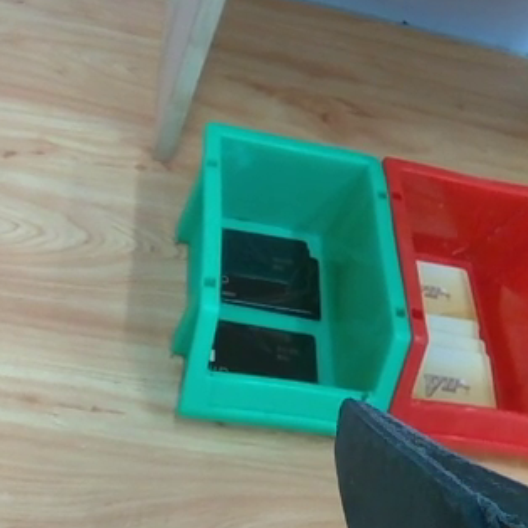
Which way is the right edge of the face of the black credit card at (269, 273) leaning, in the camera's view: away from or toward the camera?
away from the camera

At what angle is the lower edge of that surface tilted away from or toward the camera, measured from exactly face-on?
toward the camera by 34 deg

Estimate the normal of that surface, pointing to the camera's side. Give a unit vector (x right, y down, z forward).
(0.33, -0.54, -0.77)

